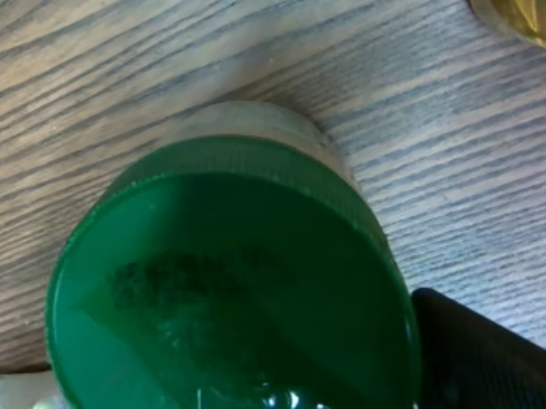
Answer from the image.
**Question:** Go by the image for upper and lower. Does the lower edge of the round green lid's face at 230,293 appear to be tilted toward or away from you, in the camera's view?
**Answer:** away from me

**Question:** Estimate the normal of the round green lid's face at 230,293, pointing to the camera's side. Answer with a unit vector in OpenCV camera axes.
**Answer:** (0.02, 0.27, -0.96)

